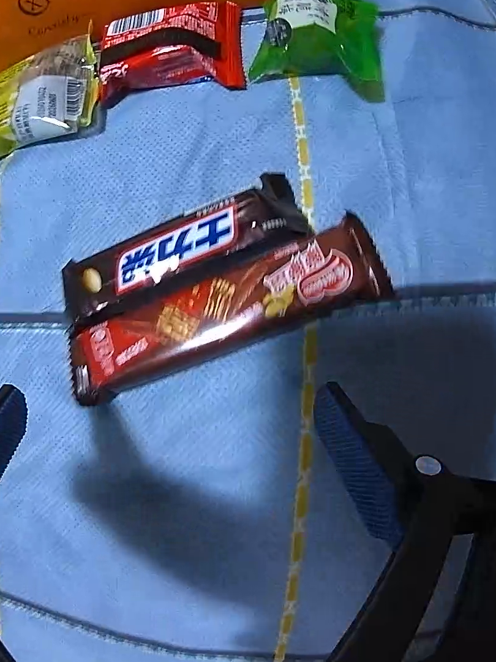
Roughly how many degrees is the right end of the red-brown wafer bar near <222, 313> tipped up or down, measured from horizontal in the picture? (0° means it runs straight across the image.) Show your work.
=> Ends: right <375, 245>; left <67, 374>
Result: up by 23 degrees
